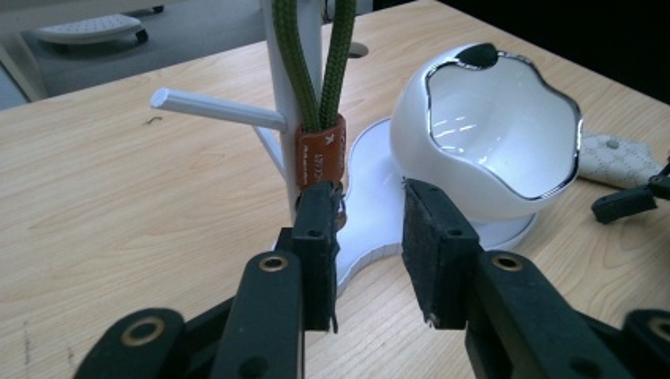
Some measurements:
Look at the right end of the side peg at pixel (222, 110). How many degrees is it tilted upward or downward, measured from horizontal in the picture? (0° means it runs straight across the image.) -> 11° down
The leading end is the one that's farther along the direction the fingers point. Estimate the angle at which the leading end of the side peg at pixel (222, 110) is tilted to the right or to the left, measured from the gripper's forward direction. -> 36° right
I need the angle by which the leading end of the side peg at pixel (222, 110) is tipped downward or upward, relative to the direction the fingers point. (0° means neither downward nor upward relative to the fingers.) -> 16° down
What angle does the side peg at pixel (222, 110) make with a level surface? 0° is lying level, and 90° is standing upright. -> 35°
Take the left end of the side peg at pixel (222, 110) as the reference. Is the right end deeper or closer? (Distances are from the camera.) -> Deeper
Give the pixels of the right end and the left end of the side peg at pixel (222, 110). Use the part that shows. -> (285, 122) and (151, 96)
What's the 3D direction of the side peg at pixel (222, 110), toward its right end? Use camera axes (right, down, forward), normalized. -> (0.57, -0.03, 0.82)
